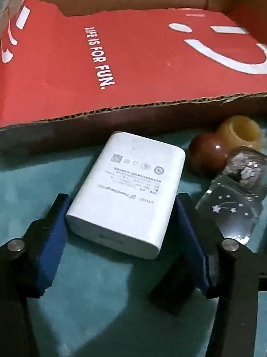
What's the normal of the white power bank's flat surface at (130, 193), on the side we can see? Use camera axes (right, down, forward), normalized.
[0.05, -0.53, -0.85]
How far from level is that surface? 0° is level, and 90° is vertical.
2 deg
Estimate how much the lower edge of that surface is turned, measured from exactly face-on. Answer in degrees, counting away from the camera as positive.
-29
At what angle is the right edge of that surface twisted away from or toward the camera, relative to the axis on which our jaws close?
0 deg
